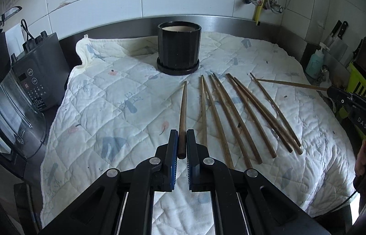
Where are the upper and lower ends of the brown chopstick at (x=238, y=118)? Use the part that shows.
(x=213, y=73) and (x=261, y=163)

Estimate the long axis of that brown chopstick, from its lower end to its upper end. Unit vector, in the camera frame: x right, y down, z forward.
[-0.19, -0.78, 0.60]

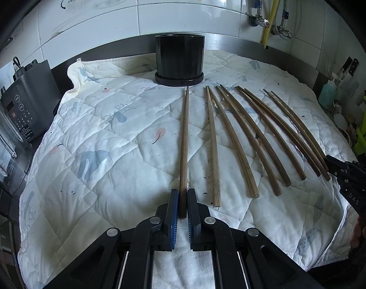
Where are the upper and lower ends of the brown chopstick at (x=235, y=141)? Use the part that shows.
(x=208, y=86) and (x=256, y=198)

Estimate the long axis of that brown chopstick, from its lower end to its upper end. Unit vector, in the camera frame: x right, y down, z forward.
[-0.08, -0.73, 0.68]

